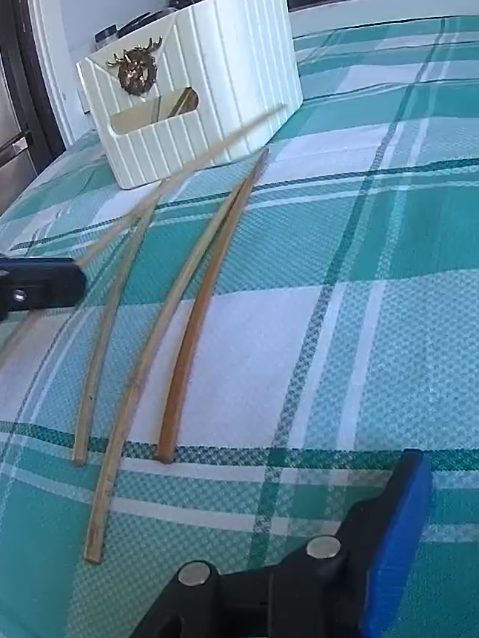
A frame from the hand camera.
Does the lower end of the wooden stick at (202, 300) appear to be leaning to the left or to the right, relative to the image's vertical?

to the left

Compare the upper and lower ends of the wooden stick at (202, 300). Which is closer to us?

the lower end

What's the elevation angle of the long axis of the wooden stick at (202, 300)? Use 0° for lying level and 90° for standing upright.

0 degrees

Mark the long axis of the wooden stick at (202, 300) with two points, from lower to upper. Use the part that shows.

(163, 462) and (266, 146)

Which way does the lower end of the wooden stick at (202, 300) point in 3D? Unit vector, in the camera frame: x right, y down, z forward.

x=-0.17, y=0.71, z=-0.68

